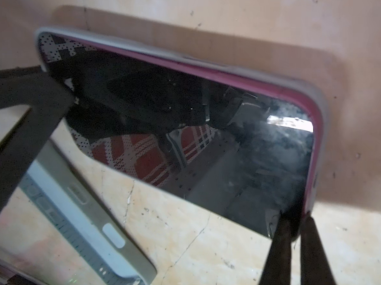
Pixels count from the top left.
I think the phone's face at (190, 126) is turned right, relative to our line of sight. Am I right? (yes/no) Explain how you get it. Normal (right, down, forward): x=-0.63, y=0.49, z=-0.60
Result: no
